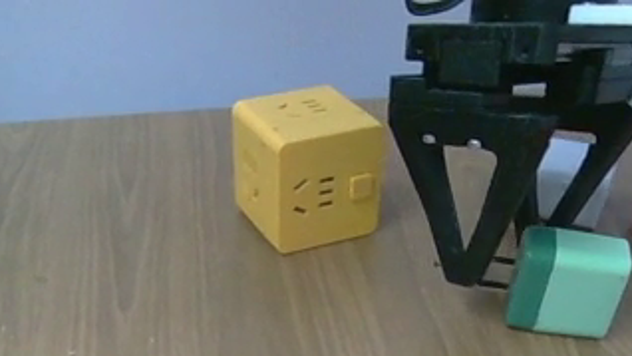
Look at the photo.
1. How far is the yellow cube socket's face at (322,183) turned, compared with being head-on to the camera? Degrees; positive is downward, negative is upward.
25
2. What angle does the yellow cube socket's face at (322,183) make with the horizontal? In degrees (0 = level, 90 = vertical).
89 degrees
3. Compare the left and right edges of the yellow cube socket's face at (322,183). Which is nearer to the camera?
left
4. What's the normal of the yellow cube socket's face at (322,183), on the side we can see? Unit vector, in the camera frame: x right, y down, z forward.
[0.41, 0.39, -0.83]
